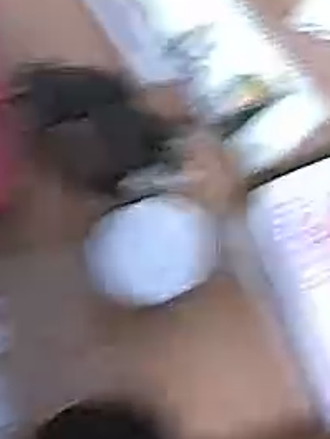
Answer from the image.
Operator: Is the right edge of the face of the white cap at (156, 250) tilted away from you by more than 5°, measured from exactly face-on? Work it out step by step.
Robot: Normal (right, down, forward): (0.31, -0.21, -0.93)
Result: Yep.
